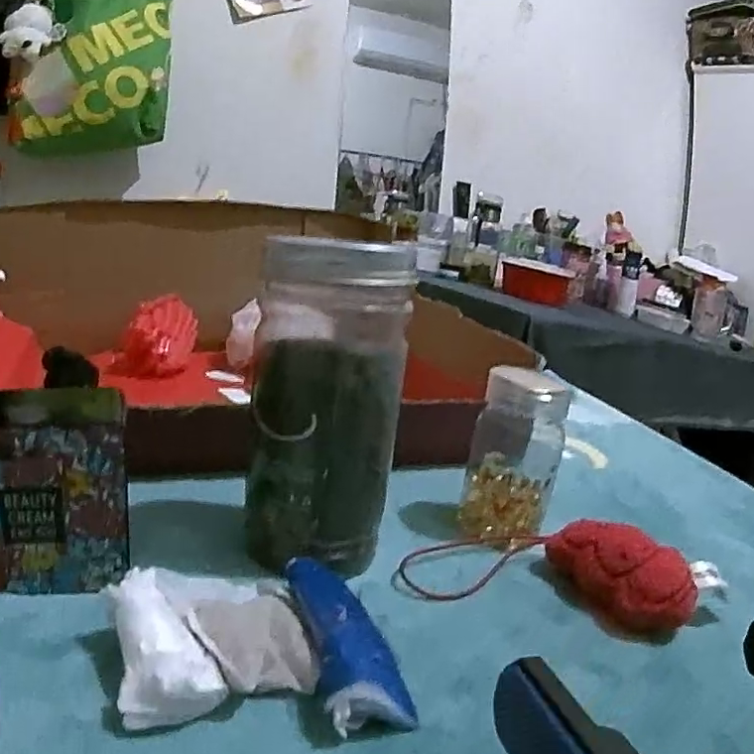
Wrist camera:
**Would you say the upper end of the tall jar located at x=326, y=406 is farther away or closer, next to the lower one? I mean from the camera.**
closer

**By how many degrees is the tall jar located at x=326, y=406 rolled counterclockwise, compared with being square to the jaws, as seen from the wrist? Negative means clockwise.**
-2

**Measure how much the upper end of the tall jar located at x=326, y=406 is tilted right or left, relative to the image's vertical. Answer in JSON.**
{"direction": "right", "degrees": 6}

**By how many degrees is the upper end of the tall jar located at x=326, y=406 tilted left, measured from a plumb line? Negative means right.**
1

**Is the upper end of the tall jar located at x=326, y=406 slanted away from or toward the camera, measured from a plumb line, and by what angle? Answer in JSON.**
{"direction": "none", "degrees": 0}

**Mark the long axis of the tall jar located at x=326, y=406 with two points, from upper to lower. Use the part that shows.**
x=341, y=237 and x=306, y=576

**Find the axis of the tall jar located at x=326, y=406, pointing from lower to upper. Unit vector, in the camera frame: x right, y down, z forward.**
[0.13, -0.96, -0.24]

